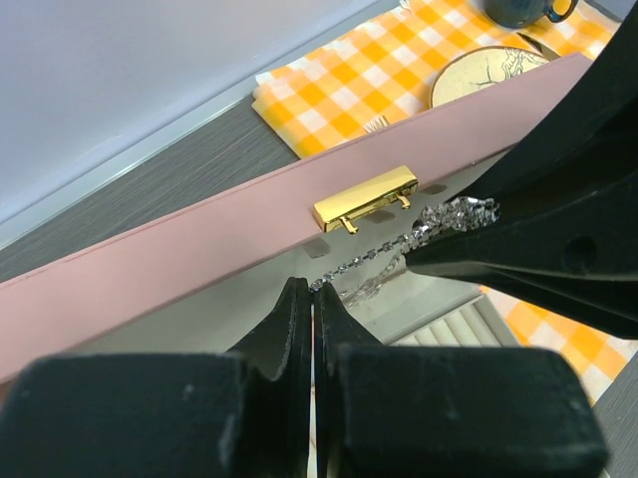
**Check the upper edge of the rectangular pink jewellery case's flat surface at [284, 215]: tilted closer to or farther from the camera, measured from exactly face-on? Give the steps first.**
Normal (right, down, forward): x=0.01, y=-0.47, z=-0.88
Result: farther

